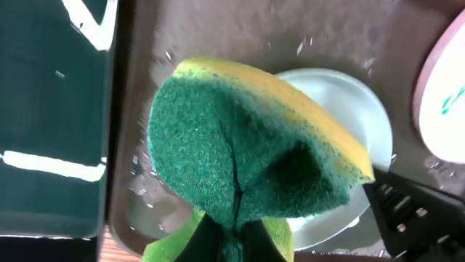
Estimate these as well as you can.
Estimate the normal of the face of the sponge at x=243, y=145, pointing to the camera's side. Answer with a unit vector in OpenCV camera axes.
(-0.19, 0.13, -0.97)

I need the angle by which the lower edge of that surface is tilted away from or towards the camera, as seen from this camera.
11° away

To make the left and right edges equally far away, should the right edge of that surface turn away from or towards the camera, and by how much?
turn it 8° away from the camera

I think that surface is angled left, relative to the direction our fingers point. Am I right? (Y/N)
Y

